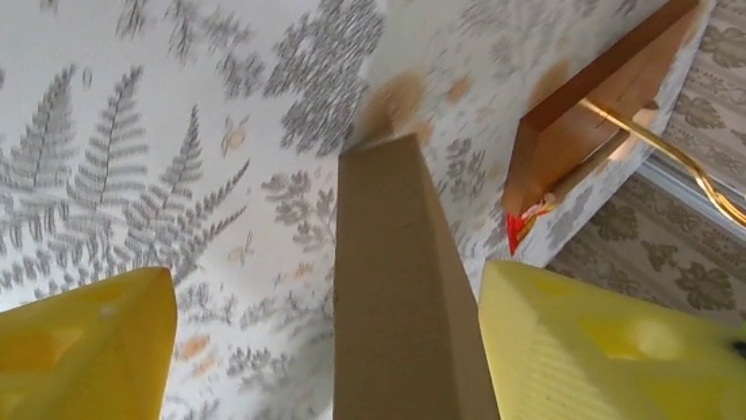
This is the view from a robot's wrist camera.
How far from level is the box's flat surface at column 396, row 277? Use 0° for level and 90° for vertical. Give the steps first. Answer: Normal (right, down, forward): (-0.24, -0.71, -0.66)
Up: (0.65, 0.64, -0.42)
Result: 71°
